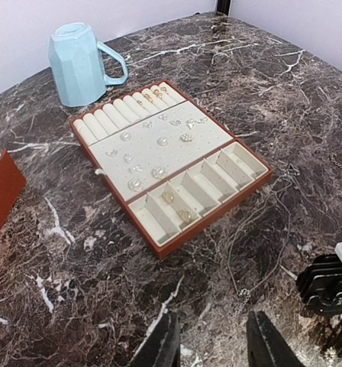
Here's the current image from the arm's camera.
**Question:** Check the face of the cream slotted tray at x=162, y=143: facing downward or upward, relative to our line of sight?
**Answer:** up

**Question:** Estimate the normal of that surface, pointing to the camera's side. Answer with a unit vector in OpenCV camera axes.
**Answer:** [0.01, -0.57, -0.82]

